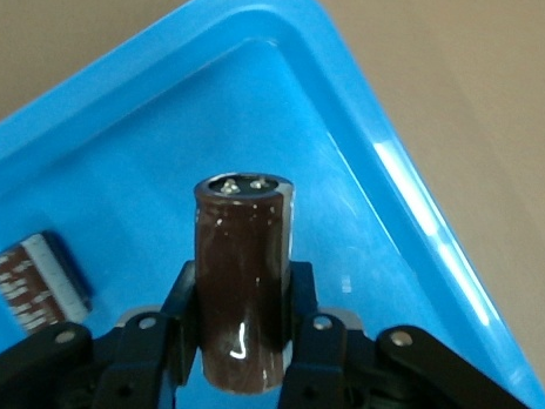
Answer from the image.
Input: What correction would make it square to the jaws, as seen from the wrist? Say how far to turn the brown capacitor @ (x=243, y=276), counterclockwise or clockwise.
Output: turn it 4° counterclockwise
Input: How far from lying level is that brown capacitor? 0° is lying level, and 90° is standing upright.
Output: 2°
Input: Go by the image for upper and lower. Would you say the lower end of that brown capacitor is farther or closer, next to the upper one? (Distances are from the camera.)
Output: farther
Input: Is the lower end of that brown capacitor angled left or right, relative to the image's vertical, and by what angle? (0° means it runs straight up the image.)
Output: 2° left
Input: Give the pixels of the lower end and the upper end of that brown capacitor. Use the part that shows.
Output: (x=239, y=393) and (x=247, y=173)
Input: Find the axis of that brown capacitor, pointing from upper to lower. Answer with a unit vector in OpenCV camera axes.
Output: x=-0.04, y=0.97, z=0.25
